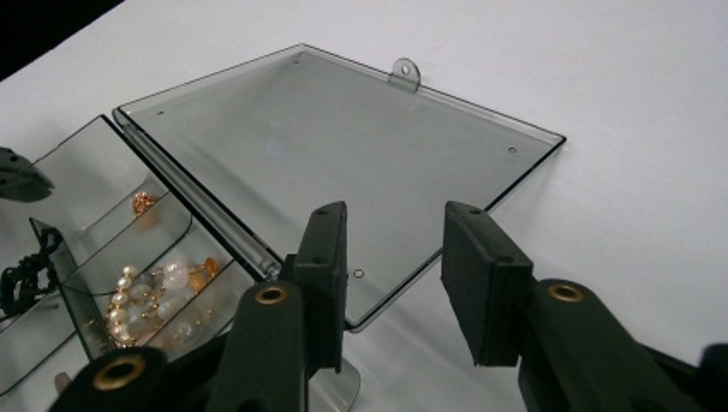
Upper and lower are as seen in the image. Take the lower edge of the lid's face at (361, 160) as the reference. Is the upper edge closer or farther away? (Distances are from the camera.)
Farther away
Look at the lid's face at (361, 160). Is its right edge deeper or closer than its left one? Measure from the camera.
Closer
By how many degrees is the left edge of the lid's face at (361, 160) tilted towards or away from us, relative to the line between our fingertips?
15° away from us
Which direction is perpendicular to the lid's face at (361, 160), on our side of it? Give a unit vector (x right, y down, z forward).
[-0.24, -0.57, -0.79]
